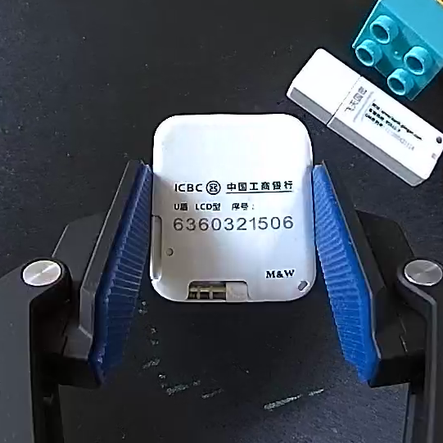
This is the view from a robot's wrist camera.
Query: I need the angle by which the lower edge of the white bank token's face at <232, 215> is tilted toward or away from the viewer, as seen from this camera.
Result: 7 deg toward
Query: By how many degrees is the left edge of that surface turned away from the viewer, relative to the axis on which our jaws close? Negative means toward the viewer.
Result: 0
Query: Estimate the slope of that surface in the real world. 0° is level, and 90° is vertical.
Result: 8 deg
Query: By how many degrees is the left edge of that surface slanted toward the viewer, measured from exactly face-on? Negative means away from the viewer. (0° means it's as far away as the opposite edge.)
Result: 0
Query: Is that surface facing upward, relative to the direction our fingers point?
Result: Yes
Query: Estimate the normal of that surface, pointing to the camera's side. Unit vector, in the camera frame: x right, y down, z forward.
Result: x=-0.02, y=-0.10, z=-0.99
